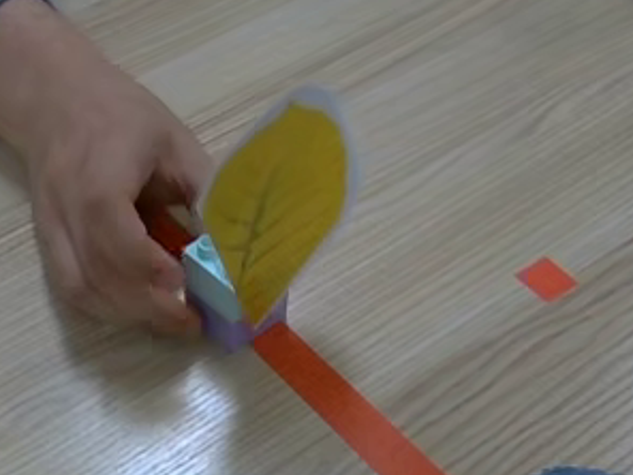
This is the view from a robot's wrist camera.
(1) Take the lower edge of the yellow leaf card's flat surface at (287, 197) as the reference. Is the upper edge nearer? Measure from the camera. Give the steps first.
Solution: Normal (right, down, forward): x=0.48, y=0.62, z=-0.61
Result: yes
